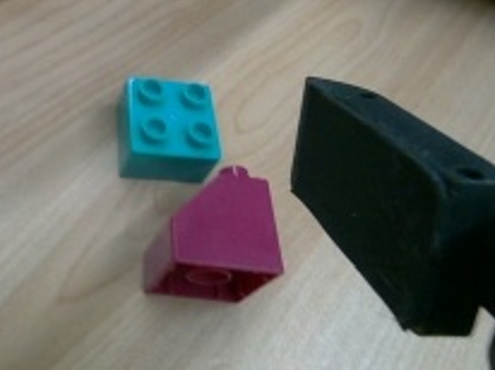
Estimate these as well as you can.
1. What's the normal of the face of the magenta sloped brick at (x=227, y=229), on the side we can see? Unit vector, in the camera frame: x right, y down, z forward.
x=0.40, y=-0.46, z=-0.79
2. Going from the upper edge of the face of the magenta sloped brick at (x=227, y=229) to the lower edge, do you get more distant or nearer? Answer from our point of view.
nearer
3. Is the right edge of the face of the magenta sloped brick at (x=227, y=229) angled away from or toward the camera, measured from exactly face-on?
away
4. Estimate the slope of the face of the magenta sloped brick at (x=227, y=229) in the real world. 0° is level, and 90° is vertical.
1 degree
